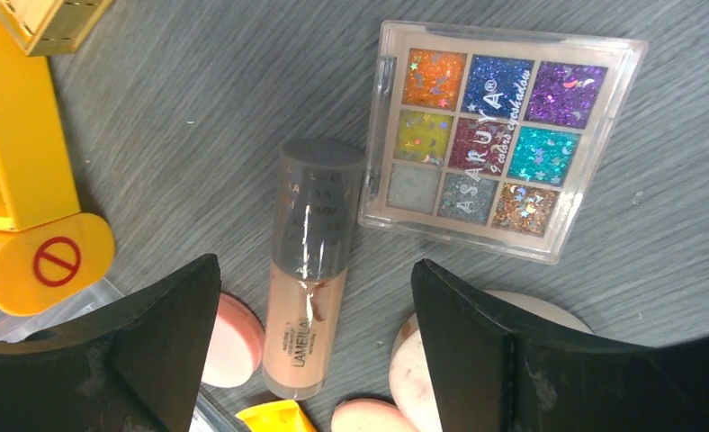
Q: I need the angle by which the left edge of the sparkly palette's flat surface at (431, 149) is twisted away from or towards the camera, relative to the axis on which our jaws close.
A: Away by 21°.
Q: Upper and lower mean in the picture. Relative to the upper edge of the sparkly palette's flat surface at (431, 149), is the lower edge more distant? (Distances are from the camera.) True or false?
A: True.
